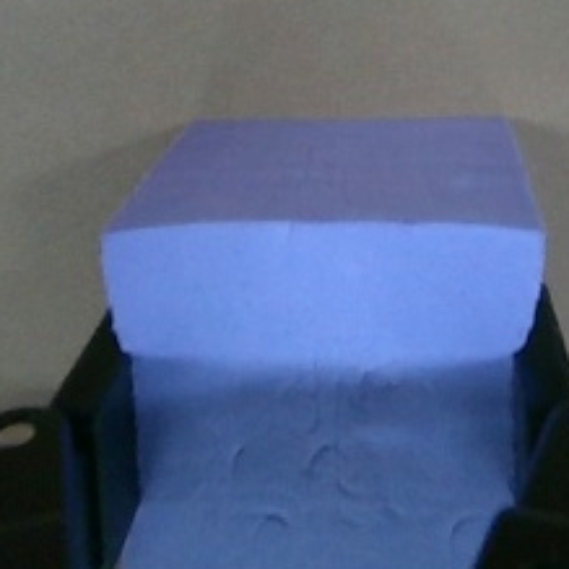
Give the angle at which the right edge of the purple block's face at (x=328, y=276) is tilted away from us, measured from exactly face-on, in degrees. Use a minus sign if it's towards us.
-3

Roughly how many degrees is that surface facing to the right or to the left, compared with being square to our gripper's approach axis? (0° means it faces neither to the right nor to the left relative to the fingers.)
0 degrees

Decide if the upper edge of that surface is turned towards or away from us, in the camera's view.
Towards us

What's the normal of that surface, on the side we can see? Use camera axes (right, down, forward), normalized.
[-0.09, 0.40, -0.91]

